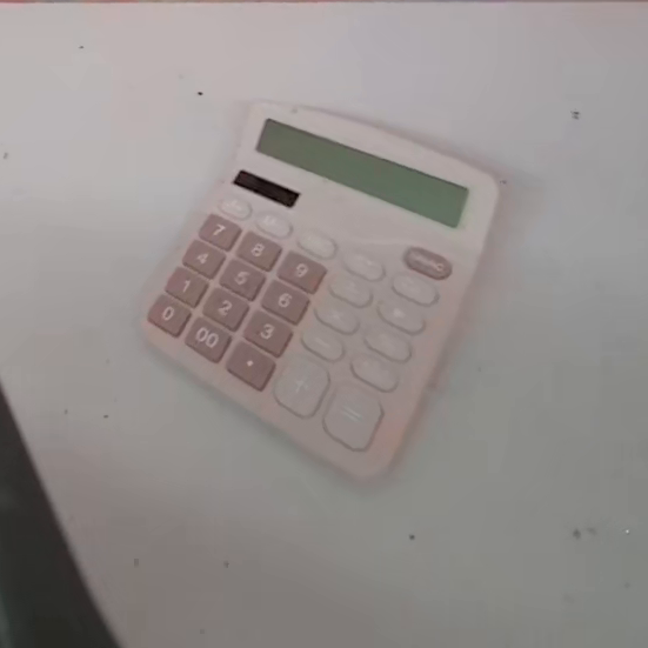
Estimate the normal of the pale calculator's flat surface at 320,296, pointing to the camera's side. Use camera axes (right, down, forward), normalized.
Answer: x=-0.12, y=-0.46, z=-0.88
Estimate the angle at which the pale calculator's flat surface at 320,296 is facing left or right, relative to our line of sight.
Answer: 8 degrees left
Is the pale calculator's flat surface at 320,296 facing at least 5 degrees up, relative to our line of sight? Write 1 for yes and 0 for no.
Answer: 1
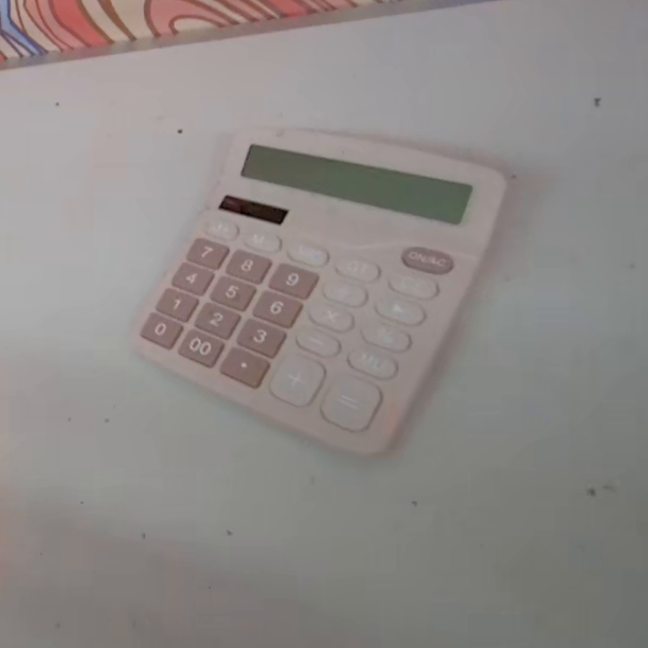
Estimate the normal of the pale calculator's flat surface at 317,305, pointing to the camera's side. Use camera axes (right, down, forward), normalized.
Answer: x=-0.14, y=-0.47, z=-0.87
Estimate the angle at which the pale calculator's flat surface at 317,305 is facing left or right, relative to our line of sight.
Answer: 10 degrees left
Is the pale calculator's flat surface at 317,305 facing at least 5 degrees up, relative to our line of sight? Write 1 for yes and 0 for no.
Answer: 1
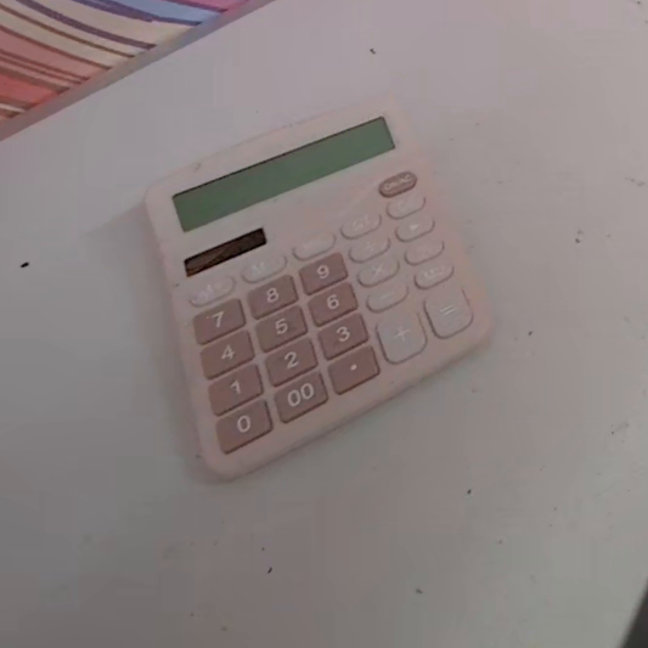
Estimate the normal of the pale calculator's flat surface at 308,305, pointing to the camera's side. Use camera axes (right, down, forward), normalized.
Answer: x=-0.25, y=-0.44, z=-0.86
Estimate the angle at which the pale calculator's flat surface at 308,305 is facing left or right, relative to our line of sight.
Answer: 17 degrees left
